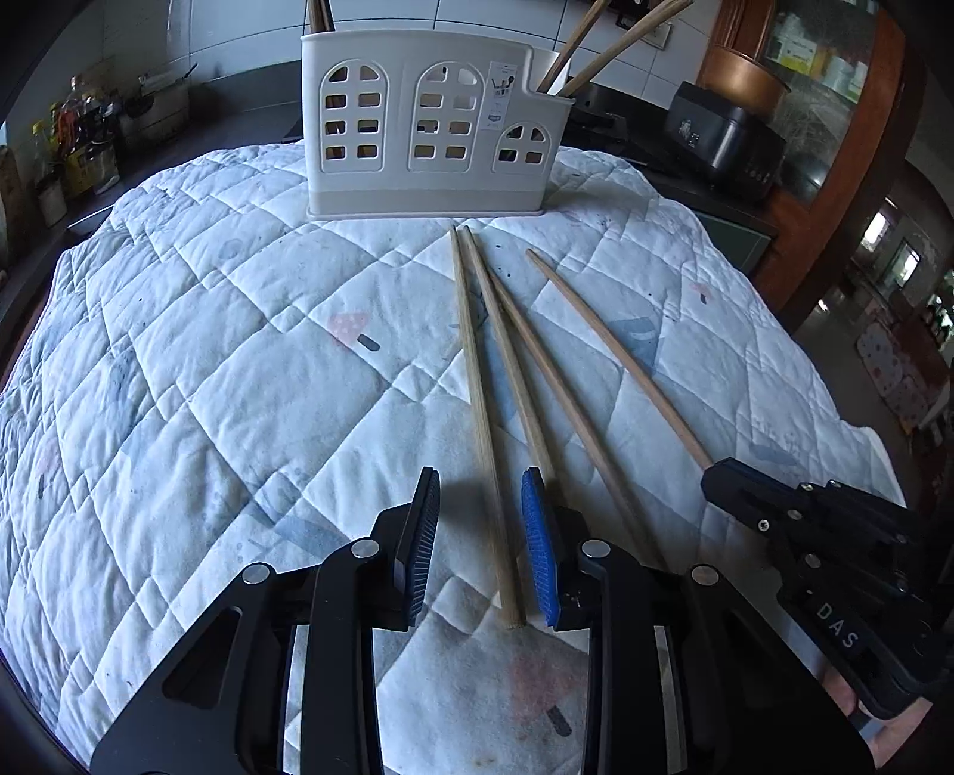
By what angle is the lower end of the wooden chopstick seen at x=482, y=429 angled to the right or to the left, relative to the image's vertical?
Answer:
Right by 9 degrees
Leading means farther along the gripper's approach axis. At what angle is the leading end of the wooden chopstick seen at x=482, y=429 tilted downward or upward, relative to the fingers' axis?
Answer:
Up by 39 degrees
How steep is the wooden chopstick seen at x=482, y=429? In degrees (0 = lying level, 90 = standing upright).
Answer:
0 degrees
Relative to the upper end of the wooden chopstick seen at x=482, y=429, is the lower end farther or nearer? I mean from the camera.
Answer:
Nearer
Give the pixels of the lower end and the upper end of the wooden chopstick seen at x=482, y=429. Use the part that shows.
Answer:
x=514, y=628 and x=452, y=228
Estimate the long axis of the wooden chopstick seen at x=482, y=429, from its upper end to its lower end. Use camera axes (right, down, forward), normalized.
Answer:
x=0.13, y=0.81, z=-0.57
